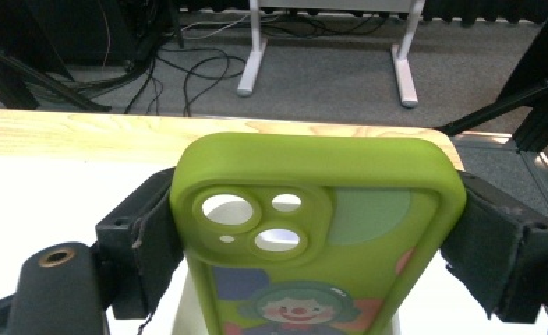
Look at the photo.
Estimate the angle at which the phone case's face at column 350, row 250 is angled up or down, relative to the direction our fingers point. Down by 19°
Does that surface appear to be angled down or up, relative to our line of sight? Down
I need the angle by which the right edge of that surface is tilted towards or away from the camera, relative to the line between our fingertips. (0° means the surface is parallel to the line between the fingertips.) Away from the camera by 1°
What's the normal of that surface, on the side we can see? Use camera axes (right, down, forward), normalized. [0.01, 0.60, -0.80]
